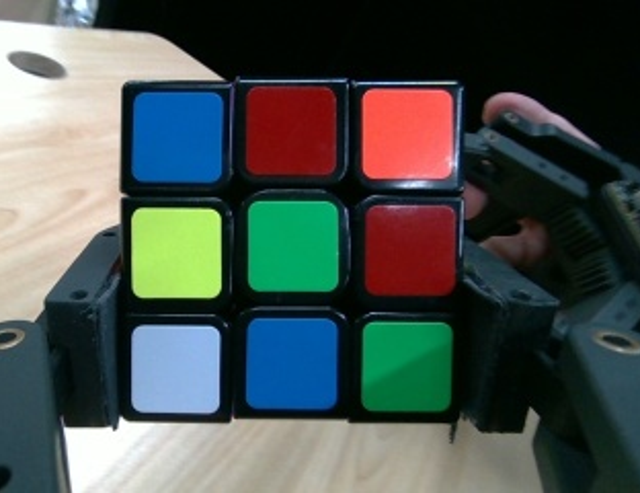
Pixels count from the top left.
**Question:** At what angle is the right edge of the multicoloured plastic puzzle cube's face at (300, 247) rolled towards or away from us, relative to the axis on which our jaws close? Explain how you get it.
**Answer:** Normal (right, down, forward): (0.14, 0.03, -0.99)
Line between the fingertips: (0.98, 0.00, 0.20)
Result: 3° towards

